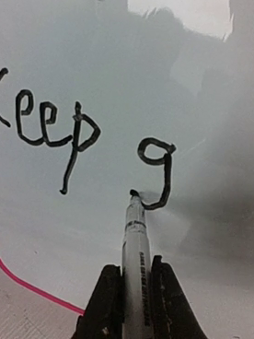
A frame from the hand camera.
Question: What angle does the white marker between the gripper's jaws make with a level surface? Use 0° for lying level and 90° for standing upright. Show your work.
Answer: Ends: upper x=135, y=195; lower x=137, y=338
Axis, lower to upper (right, down, forward): x=0.02, y=-0.37, z=0.93
Up: x=-0.10, y=-0.52, z=-0.85
Result: 36°

